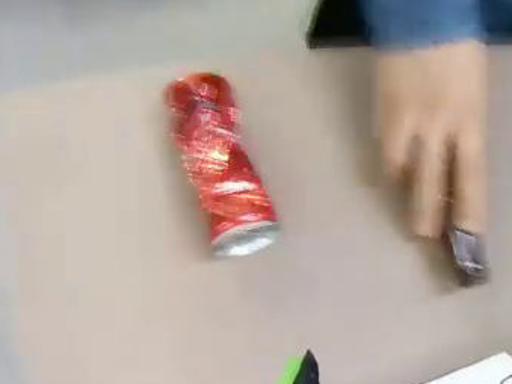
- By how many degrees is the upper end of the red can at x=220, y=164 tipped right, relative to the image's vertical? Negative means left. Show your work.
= Ends: upper x=190, y=74; lower x=254, y=252
Result: -20
